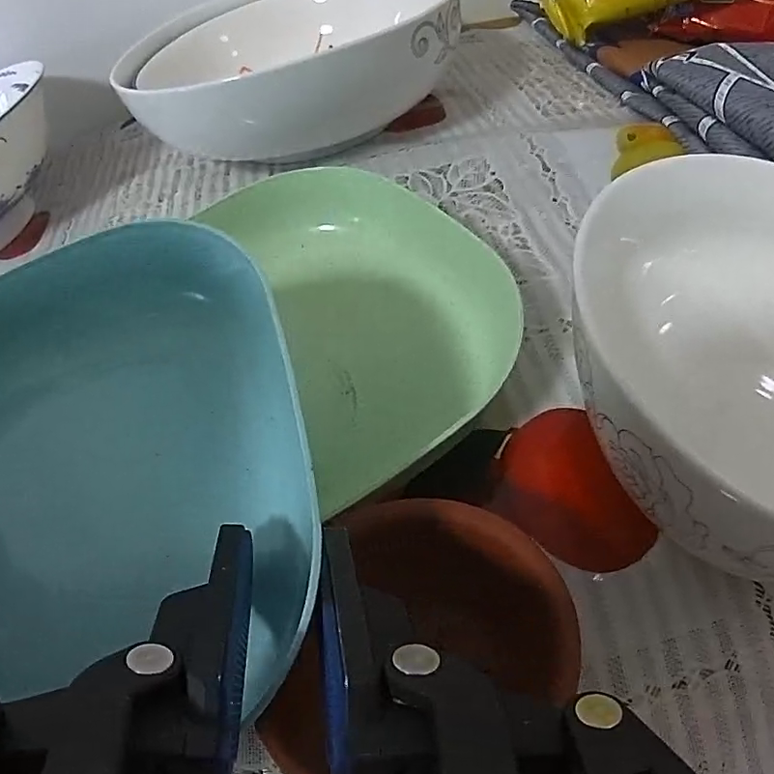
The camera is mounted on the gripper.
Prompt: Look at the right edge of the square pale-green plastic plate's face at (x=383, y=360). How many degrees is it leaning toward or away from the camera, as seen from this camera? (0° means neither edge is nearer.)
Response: 11° toward the camera

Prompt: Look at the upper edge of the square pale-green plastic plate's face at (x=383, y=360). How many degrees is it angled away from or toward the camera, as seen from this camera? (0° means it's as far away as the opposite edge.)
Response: 38° away from the camera

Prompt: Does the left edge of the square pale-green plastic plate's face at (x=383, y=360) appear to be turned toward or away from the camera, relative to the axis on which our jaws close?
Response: Away from the camera

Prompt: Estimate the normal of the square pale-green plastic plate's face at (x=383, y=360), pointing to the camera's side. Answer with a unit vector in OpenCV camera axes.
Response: (-0.14, -0.58, -0.80)

